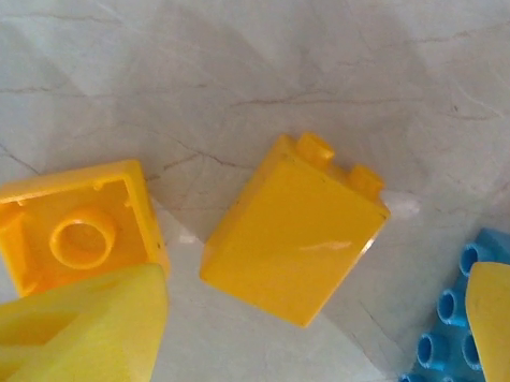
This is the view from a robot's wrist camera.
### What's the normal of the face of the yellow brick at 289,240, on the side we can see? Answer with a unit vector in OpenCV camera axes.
(-0.03, 0.42, -0.91)

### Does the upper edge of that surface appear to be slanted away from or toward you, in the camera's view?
toward me

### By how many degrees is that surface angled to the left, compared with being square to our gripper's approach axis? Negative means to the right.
-6

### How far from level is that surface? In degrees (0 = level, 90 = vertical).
2°

